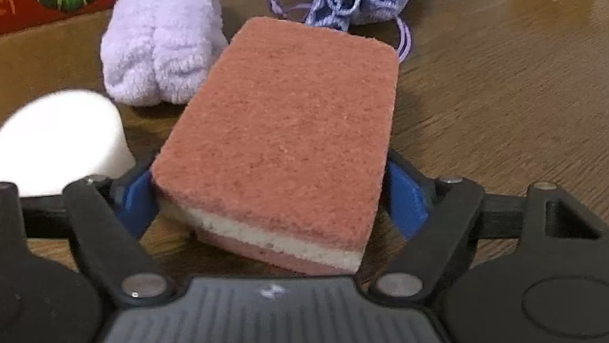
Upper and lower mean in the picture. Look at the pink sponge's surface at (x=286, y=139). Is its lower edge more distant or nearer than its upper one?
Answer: nearer
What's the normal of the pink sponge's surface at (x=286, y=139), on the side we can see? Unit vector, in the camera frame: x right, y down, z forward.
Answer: (0.08, -0.60, -0.79)
